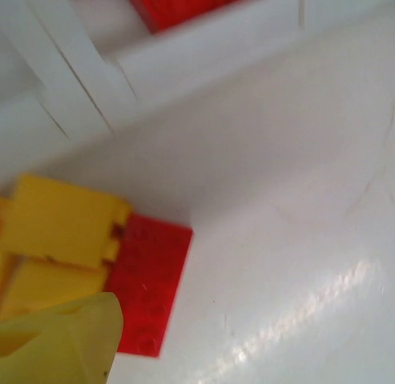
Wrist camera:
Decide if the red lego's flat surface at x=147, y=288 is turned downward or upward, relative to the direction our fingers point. Up
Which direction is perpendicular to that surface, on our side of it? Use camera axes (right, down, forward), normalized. x=0.13, y=0.00, z=-0.99
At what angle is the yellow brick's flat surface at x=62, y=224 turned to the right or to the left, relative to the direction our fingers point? Right by 20 degrees
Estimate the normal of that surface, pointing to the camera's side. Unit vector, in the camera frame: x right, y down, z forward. x=0.11, y=-0.04, z=-0.99
